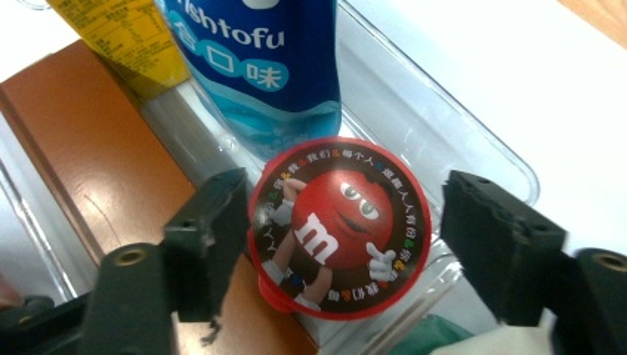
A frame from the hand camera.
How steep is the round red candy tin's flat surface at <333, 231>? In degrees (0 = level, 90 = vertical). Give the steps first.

Normal (right, down, forward): (0.01, -0.26, -0.97)
Up: (0.01, -0.31, -0.95)
Result: 3 deg.

